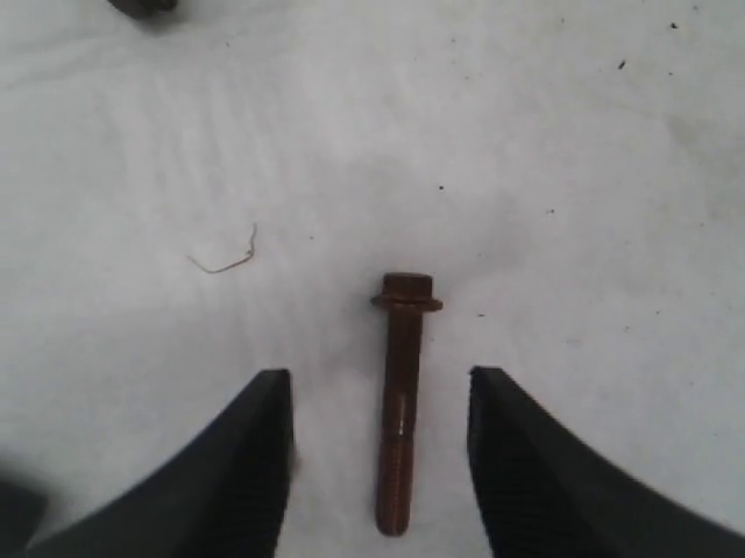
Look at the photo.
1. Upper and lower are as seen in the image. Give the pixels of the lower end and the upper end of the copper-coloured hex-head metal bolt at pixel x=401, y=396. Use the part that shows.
x=390, y=535 and x=411, y=273
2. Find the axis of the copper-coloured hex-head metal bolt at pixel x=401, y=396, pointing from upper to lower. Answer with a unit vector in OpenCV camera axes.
x=-0.08, y=1.00, z=0.03
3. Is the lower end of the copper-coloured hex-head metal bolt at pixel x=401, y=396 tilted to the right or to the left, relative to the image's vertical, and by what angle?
5 degrees to the left
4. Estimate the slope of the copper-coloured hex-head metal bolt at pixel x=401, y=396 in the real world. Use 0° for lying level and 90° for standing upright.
3 degrees
